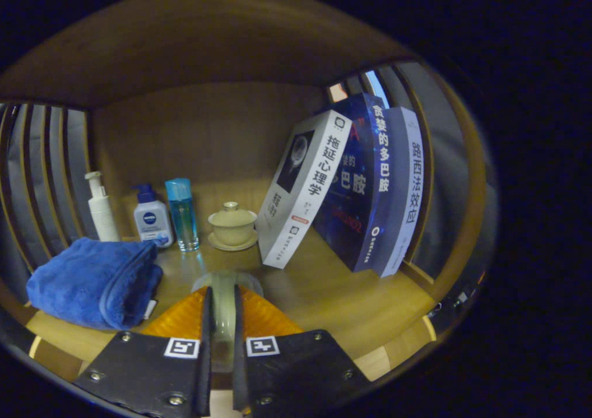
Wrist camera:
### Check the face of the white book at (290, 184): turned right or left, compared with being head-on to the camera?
Left.

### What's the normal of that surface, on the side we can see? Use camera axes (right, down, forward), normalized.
(-0.86, -0.31, -0.39)

